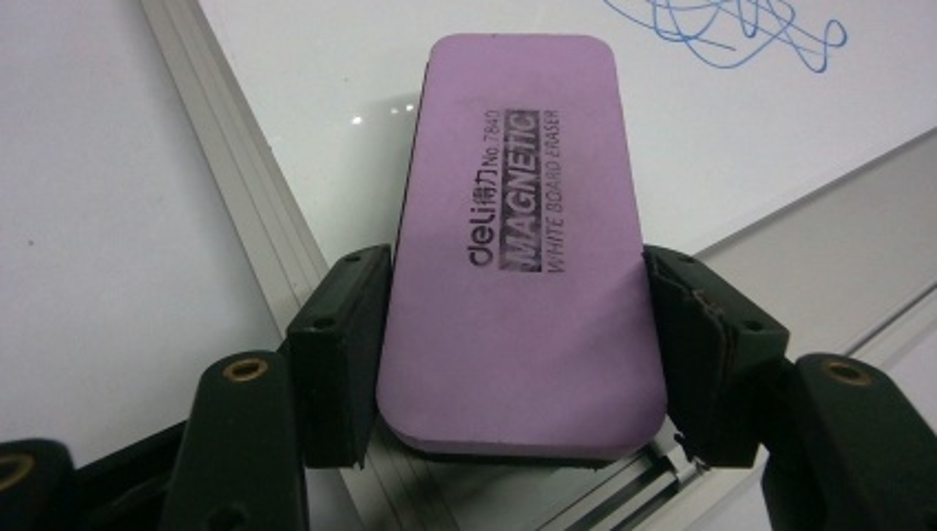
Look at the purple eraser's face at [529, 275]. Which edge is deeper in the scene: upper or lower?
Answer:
the upper edge
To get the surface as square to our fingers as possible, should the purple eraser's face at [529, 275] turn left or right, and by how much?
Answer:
turn it left by 1 degree
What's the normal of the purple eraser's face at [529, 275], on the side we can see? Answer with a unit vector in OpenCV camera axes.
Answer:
(0.01, -0.47, -0.88)
